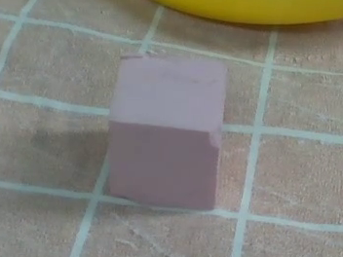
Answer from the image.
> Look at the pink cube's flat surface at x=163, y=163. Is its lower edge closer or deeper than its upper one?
deeper
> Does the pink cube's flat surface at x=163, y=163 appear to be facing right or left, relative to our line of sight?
left
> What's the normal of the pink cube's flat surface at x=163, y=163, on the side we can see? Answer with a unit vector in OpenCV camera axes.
(-0.18, 0.66, -0.73)
